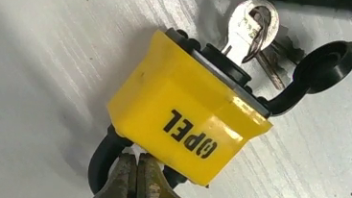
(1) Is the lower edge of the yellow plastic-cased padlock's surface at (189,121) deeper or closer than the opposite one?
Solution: Deeper.
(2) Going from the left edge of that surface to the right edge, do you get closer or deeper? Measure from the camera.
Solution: Deeper.
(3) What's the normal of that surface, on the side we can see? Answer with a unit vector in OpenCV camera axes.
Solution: x=0.17, y=0.30, z=-0.94
